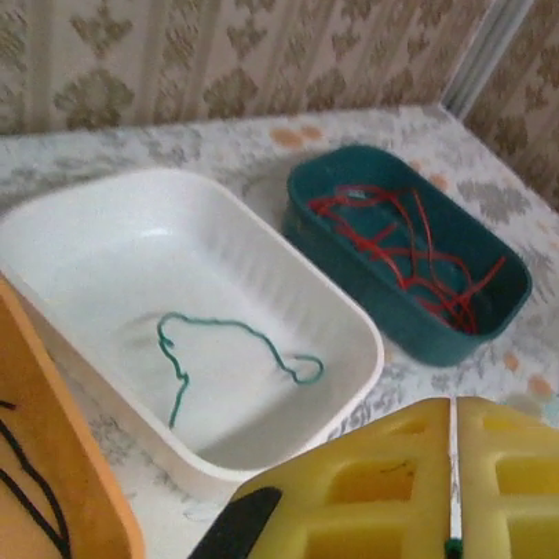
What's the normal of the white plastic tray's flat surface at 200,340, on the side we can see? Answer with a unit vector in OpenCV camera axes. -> [0.26, -0.63, -0.73]
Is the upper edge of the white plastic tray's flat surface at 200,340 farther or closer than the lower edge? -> Farther.
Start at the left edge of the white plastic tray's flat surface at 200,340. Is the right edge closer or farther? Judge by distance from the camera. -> Farther.
